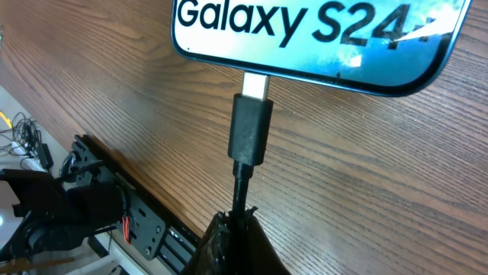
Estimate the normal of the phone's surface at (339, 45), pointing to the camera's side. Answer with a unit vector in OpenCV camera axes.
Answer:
[-0.46, 0.13, -0.88]
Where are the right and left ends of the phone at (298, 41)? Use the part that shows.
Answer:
(451, 53) and (171, 32)
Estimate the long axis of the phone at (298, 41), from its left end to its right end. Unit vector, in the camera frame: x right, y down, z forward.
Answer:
[0.87, 0.24, -0.43]
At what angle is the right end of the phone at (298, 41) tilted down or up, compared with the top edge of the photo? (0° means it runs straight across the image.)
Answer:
down by 4°
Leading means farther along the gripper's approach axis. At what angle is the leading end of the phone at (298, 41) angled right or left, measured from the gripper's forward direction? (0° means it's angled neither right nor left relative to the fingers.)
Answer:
left by 61°
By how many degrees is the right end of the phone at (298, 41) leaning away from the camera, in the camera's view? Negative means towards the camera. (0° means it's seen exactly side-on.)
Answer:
-22
